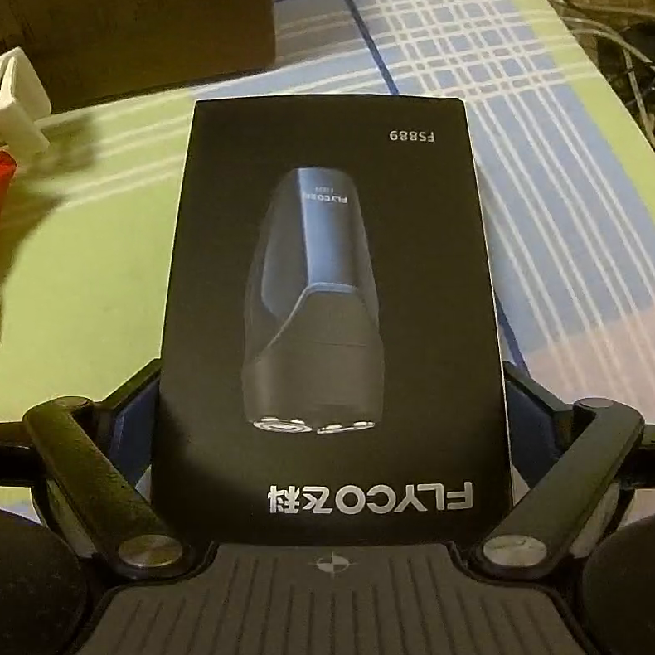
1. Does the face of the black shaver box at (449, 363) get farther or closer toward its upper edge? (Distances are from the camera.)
farther
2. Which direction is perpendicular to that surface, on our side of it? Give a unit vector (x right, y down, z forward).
x=-0.02, y=-0.31, z=-0.95
